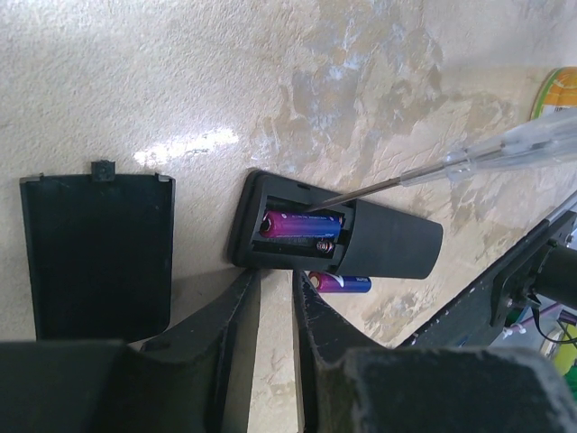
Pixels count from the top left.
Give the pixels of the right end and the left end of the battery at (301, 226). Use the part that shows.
(342, 228) and (260, 223)

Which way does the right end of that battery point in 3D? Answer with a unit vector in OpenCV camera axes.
(0.79, 0.06, 0.61)

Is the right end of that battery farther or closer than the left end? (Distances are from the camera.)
farther

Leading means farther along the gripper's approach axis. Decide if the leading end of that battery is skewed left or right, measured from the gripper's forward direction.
right

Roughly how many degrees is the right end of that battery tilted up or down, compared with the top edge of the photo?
3 deg down

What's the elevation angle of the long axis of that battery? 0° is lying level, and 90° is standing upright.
3 deg

